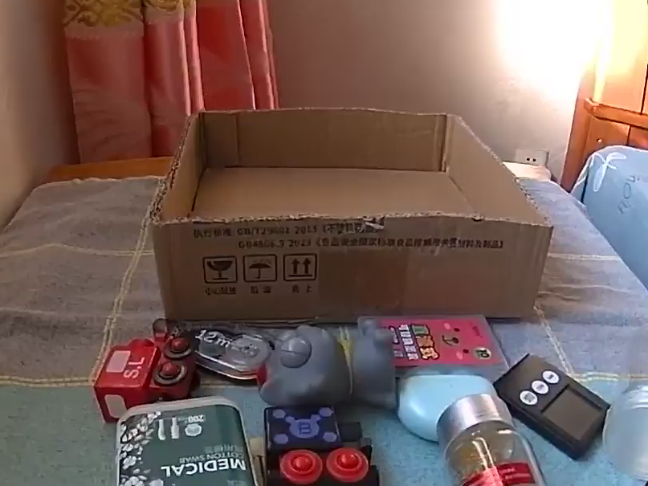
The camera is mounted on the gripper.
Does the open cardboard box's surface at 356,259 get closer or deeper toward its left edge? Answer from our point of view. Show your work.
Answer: Normal (right, down, forward): (0.10, 0.49, -0.86)
Result: closer
